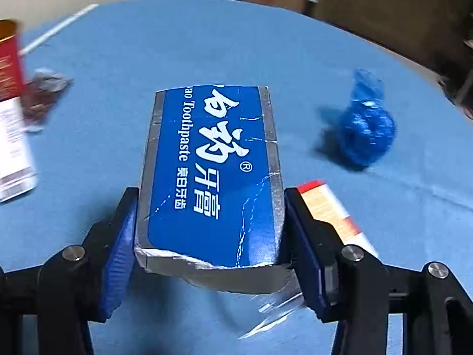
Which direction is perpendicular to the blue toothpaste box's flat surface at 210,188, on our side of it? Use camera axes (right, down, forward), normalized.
(0.07, -0.50, -0.86)
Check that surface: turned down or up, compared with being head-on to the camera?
up
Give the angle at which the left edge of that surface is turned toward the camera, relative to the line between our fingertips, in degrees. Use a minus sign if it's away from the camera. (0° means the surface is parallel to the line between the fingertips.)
-1
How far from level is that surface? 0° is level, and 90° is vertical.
11 degrees
